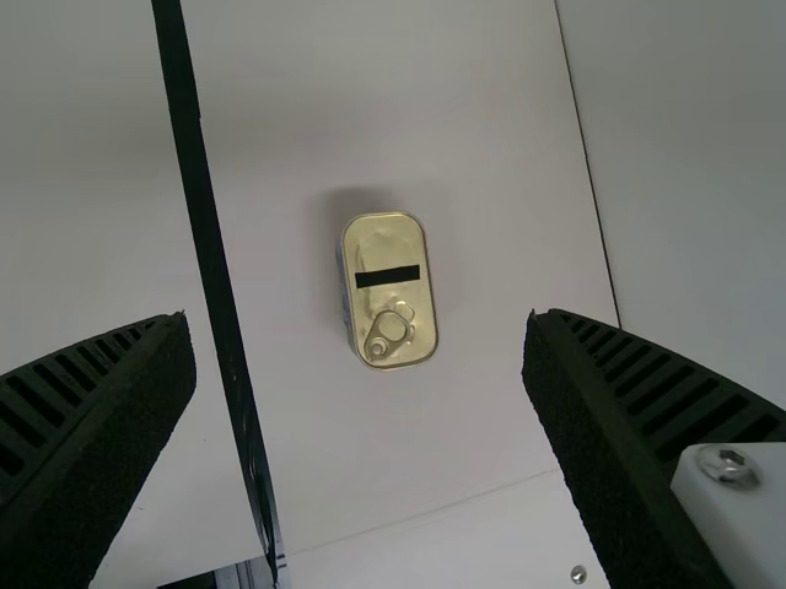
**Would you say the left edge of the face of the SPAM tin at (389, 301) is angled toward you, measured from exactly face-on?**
Yes

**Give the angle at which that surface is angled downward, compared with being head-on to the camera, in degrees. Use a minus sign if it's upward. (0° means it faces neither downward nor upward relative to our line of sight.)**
-3

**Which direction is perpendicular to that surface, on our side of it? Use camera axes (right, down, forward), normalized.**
x=0.23, y=-0.07, z=-0.97

